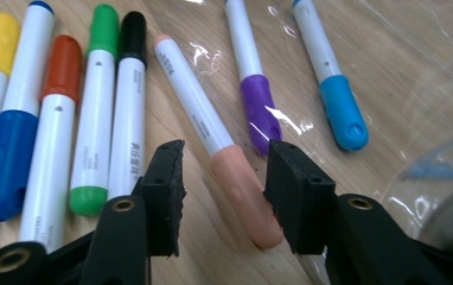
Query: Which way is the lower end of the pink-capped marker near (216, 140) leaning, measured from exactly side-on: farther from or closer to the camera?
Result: closer to the camera
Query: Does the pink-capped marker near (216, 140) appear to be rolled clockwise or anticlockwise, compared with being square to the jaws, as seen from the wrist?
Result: anticlockwise
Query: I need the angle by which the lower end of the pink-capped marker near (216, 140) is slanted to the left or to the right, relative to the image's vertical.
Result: to the right by 29 degrees
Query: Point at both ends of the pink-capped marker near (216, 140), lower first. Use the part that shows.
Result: (274, 246) and (158, 36)
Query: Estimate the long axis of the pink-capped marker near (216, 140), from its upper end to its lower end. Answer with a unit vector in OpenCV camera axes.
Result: x=0.47, y=0.82, z=-0.33
